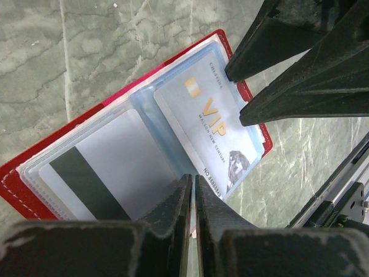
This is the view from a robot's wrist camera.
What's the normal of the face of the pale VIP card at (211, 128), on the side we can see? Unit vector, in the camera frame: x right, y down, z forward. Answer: x=0.56, y=0.01, z=-0.83
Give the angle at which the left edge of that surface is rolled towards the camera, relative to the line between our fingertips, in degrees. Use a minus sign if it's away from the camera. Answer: 37
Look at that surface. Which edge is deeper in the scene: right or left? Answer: Right.
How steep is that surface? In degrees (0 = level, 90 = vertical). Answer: 3 degrees.
